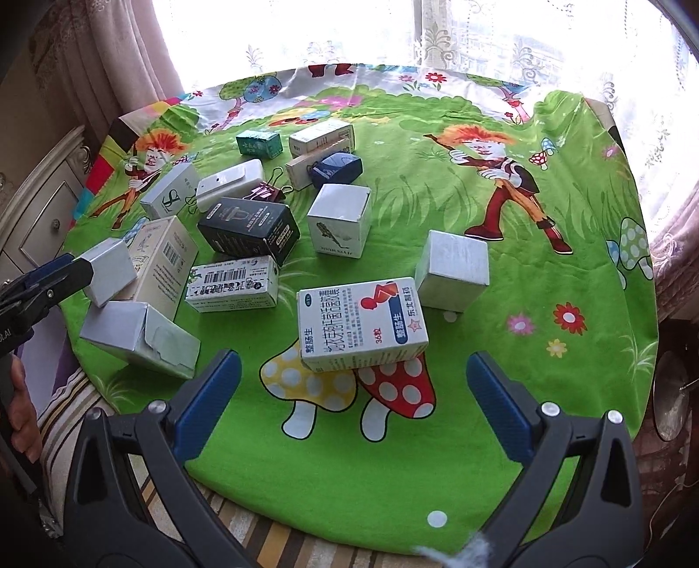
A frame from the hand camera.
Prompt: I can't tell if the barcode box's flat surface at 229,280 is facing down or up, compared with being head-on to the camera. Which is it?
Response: Up

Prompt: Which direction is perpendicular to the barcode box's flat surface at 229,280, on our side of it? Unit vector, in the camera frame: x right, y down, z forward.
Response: (-0.06, -0.51, -0.86)

